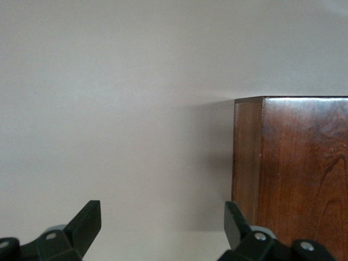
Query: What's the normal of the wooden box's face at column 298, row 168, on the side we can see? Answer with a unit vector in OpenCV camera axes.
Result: [-0.04, 0.11, -0.99]
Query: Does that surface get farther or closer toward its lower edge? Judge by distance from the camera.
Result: farther
